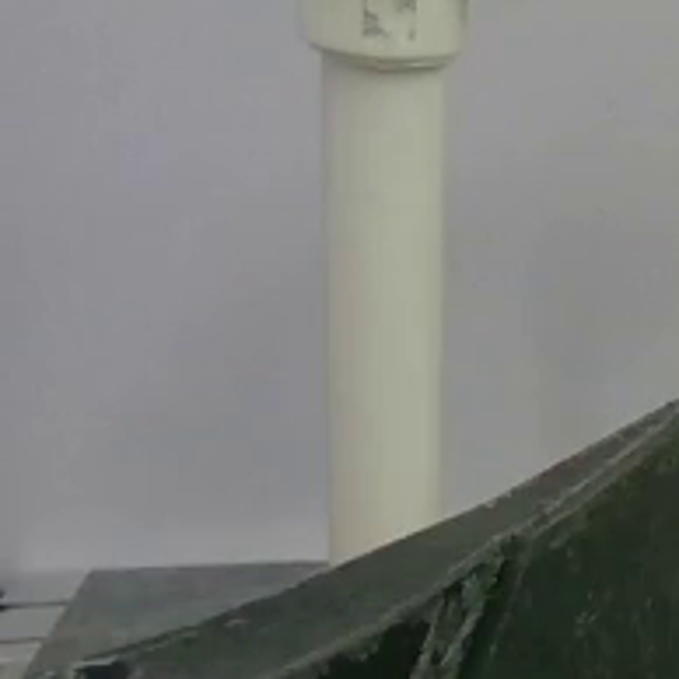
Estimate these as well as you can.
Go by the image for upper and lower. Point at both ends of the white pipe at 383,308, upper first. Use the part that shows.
385,61 and 381,558
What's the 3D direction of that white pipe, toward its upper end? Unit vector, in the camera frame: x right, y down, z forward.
[-0.01, -0.91, -0.40]
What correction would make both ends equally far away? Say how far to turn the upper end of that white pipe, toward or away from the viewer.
turn it away from the viewer by 23°
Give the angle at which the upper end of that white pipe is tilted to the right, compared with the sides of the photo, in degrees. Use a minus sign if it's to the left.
1
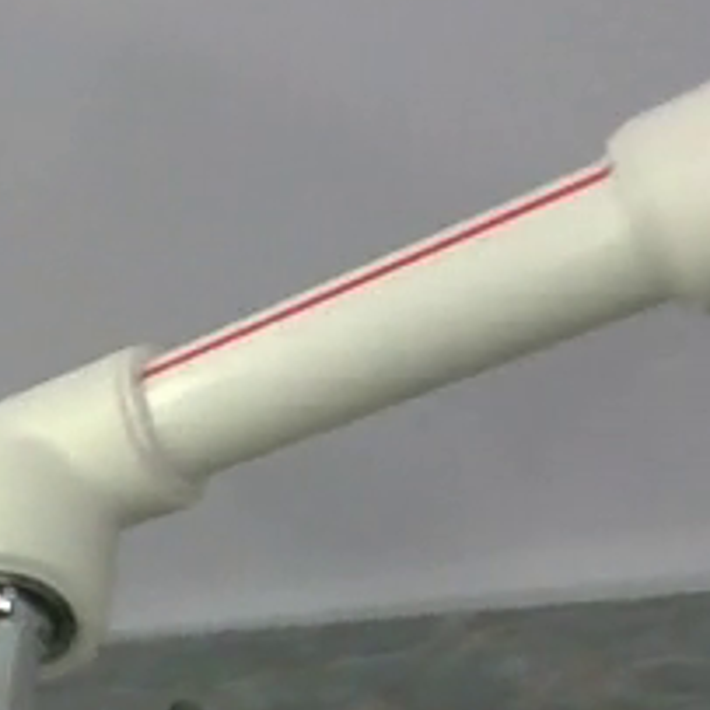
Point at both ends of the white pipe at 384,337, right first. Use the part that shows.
641,223 and 159,436
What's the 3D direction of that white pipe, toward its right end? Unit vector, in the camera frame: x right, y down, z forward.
[0.89, -0.40, -0.23]
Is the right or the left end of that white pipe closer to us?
right
